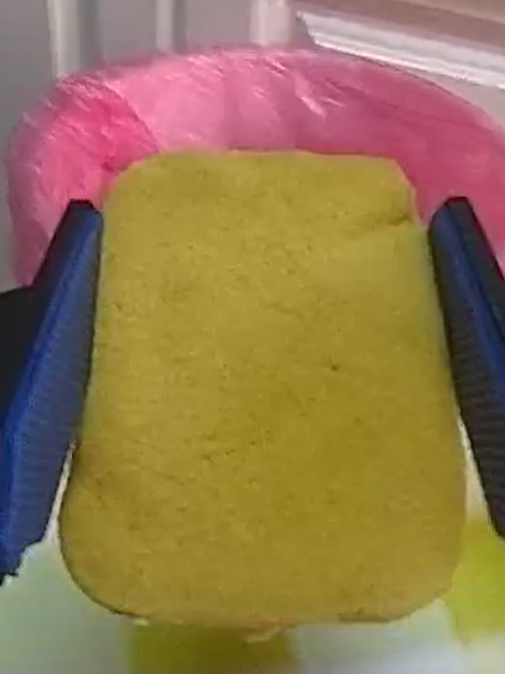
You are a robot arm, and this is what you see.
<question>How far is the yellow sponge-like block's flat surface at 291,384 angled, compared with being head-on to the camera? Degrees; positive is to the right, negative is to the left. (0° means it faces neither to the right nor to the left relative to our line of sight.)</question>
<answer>2</answer>
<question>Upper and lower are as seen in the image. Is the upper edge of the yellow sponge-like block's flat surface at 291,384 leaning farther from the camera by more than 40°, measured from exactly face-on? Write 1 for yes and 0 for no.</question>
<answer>0</answer>
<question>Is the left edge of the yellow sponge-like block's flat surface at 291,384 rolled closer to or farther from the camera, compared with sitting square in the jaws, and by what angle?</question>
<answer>0°.</answer>
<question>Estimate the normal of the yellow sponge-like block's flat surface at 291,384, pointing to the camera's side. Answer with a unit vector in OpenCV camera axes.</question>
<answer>x=-0.01, y=-0.34, z=-0.94</answer>
